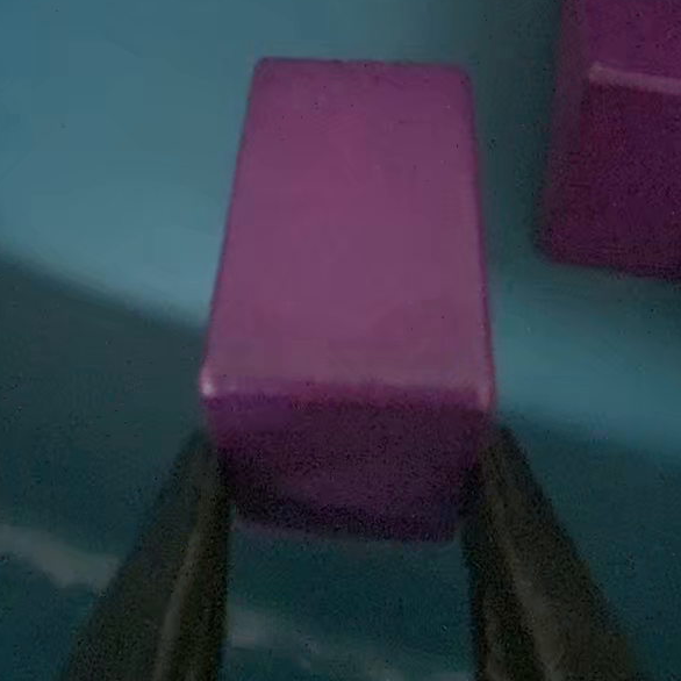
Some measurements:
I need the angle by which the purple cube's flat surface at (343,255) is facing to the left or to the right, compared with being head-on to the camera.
3 degrees right

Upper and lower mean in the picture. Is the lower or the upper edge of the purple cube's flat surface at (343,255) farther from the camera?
Upper

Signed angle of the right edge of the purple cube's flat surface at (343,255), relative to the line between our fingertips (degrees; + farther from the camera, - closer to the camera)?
3

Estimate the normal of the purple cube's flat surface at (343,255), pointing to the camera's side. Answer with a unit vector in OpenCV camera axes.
x=0.04, y=-0.38, z=-0.92

